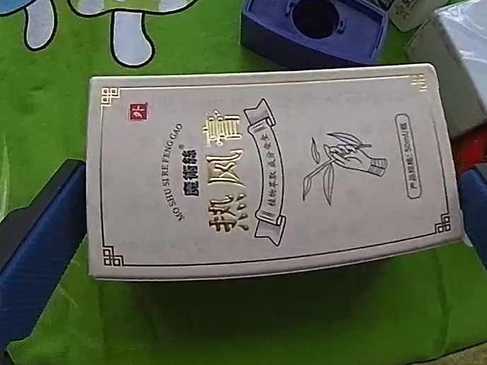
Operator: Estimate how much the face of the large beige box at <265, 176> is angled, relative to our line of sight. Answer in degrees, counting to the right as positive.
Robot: 7
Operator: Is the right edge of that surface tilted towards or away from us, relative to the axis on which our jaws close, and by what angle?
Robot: 7 deg away
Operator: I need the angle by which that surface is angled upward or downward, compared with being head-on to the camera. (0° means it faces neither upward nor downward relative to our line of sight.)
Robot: 11 deg up
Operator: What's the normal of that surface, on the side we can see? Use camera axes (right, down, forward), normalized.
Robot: x=0.07, y=-0.17, z=-0.98
